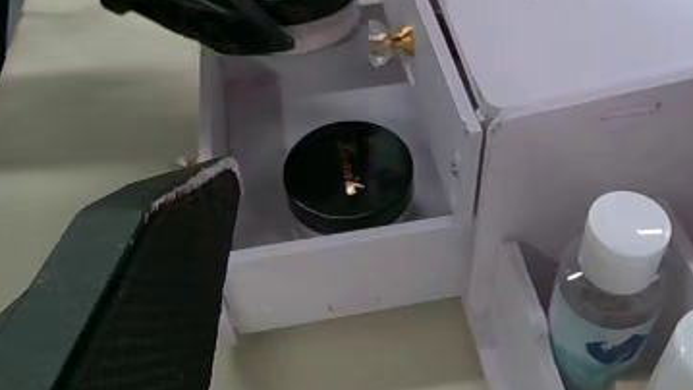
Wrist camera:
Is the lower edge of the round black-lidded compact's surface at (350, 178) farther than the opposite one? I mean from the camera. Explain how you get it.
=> Normal (right, down, forward): [-0.06, -0.60, -0.80]
Result: no
